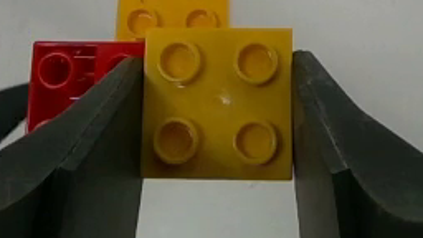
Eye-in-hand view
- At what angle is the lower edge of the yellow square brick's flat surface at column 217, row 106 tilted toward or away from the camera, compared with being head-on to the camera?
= Toward the camera by 6 degrees.
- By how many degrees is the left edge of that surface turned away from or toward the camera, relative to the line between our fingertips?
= Away from the camera by 3 degrees.
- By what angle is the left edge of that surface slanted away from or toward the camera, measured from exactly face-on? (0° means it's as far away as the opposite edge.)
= Away from the camera by 5 degrees.
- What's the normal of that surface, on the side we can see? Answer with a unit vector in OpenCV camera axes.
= x=-0.10, y=-0.08, z=-0.99
